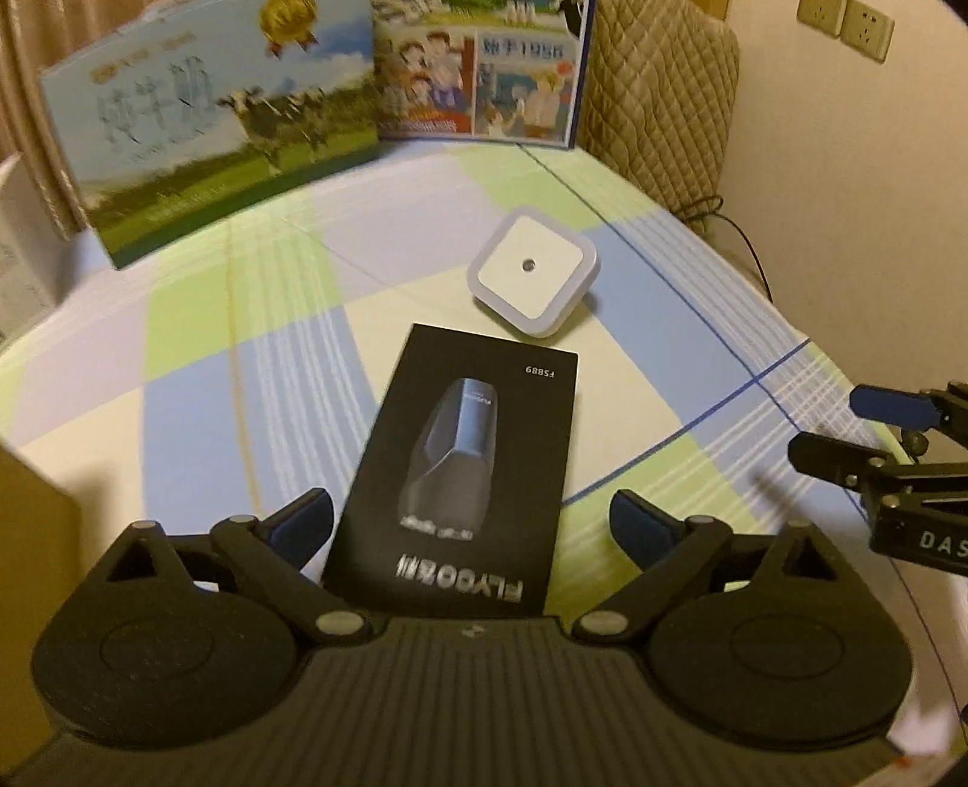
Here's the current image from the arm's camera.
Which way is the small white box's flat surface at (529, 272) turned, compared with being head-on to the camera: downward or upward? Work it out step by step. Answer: Normal (right, down, forward): [-0.38, -0.11, -0.92]
Result: Up.
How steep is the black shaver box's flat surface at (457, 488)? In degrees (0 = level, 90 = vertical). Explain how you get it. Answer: Normal (right, down, forward): [0.07, -0.56, -0.83]
Up: [0.06, -0.57, -0.82]
Result: 1°.
